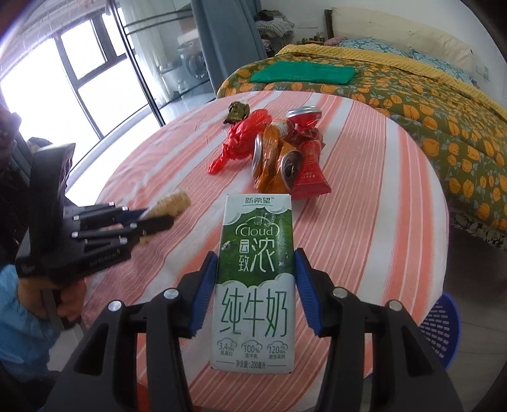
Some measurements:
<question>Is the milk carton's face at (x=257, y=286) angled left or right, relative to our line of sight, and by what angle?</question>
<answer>Left by 3 degrees.</answer>
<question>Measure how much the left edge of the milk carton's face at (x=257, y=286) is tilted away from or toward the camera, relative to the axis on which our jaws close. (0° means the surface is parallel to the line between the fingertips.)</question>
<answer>Away from the camera by 4 degrees.</answer>
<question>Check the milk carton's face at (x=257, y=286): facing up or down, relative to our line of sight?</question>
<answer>Up.</answer>
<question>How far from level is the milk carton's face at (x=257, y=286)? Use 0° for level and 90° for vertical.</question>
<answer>10 degrees.</answer>
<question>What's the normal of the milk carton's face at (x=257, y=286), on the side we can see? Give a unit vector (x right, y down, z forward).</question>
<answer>[-0.07, -0.54, -0.84]</answer>
